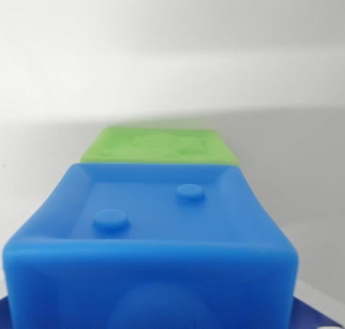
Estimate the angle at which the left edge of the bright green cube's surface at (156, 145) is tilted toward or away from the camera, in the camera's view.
toward the camera by 3°
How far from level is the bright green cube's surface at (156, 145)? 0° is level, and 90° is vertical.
88°
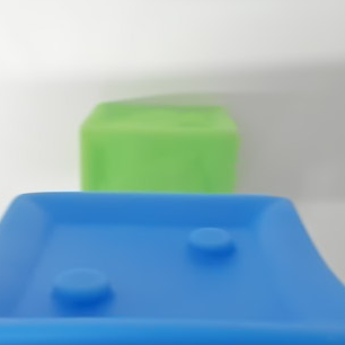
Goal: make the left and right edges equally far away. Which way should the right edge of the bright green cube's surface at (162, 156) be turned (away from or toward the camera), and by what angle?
turn it away from the camera by 2°
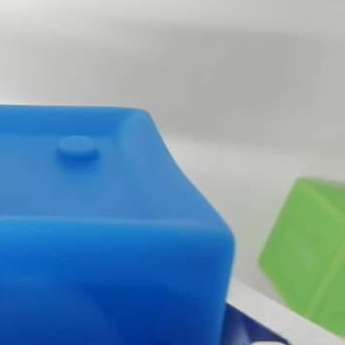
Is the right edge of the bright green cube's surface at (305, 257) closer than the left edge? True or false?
true
